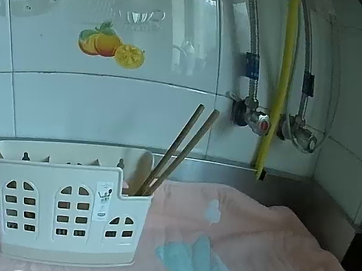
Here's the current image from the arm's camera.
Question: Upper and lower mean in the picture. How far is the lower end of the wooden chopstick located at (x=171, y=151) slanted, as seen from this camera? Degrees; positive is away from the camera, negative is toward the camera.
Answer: -7

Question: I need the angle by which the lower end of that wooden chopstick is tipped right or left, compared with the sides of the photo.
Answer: left by 36 degrees

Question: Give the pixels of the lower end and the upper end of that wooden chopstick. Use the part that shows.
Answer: (x=136, y=195) and (x=203, y=104)

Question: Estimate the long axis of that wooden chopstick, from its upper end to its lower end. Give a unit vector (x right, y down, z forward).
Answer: [-0.60, 0.78, -0.18]

